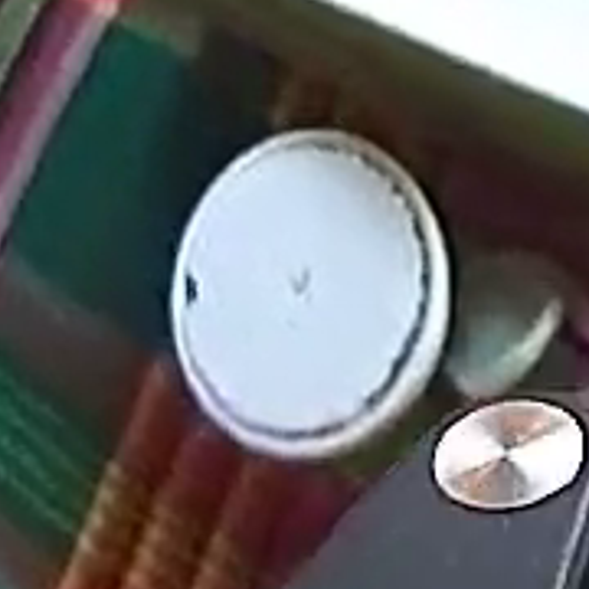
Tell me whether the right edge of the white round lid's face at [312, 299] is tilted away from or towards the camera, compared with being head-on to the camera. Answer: towards the camera
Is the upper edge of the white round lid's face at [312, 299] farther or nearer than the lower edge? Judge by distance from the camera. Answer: farther
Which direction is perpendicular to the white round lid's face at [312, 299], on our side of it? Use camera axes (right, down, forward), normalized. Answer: [-0.55, -0.33, -0.77]
